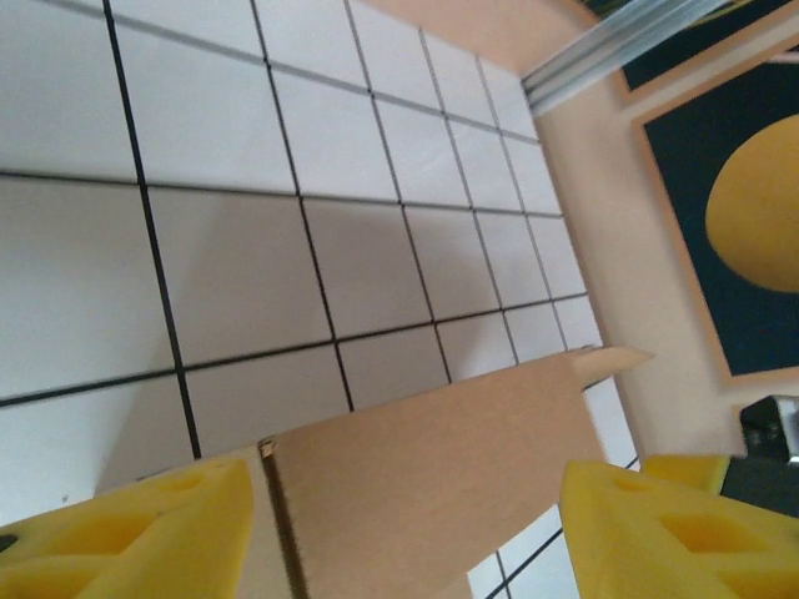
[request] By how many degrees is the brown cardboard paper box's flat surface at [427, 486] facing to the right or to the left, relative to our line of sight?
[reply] Right by 43 deg.
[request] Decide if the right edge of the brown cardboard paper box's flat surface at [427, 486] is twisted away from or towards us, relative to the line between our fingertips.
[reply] Away.
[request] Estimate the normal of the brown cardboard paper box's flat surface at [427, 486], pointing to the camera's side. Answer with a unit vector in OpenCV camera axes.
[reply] x=0.64, y=-0.34, z=-0.69
